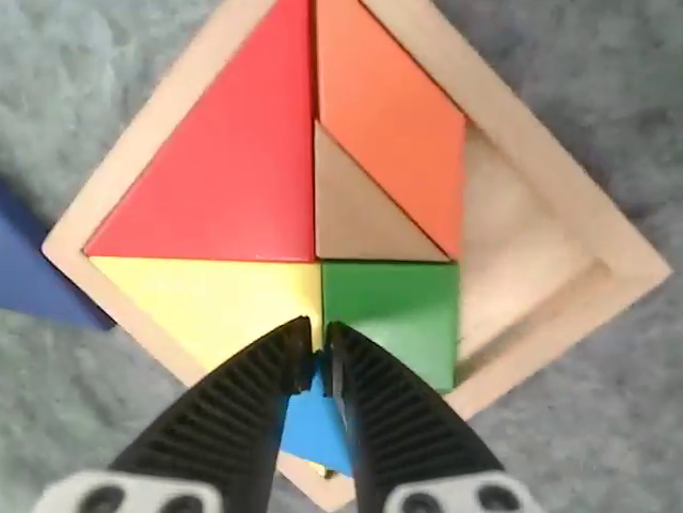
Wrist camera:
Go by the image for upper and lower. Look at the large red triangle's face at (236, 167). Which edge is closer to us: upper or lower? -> Upper
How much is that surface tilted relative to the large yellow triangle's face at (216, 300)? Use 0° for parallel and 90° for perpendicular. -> 2 degrees
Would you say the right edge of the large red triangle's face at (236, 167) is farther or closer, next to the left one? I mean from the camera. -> Closer
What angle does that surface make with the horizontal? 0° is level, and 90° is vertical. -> 2 degrees
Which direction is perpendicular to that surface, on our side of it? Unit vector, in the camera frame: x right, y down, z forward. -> (-0.15, 0.30, -0.94)
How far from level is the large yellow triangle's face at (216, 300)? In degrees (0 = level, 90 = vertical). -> 0 degrees
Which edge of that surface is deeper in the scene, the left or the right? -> Left
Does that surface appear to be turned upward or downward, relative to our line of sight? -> Down
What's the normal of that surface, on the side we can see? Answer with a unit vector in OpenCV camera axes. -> (-0.17, 0.34, -0.93)
